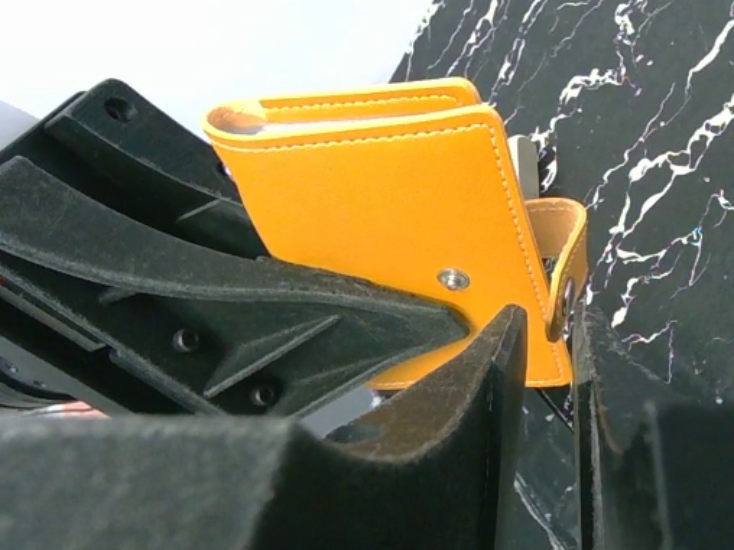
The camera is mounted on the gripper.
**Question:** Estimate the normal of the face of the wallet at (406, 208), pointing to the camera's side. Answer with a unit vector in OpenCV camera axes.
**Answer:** (-0.32, 0.70, -0.64)

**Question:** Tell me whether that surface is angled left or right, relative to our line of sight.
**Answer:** left

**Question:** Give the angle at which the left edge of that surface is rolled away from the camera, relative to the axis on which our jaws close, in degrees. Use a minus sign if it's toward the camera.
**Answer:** 6

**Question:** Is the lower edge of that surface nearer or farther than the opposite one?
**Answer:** farther

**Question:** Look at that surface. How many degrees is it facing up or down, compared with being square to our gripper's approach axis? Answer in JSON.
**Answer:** {"direction": "up", "degrees": 8}

